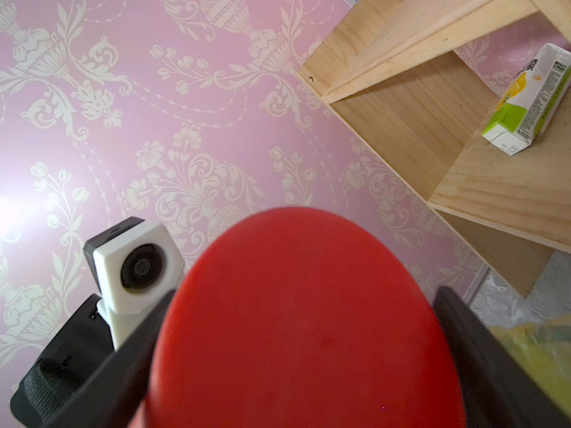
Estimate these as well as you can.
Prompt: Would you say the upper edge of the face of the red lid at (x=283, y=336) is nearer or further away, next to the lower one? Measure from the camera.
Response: Further away.

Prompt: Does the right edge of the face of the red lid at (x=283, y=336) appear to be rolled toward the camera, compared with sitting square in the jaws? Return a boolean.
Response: False

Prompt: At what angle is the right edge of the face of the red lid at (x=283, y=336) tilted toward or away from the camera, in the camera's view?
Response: 7° away from the camera.

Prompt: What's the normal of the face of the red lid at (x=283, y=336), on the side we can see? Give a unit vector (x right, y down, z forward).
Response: [0.12, -0.42, -0.90]

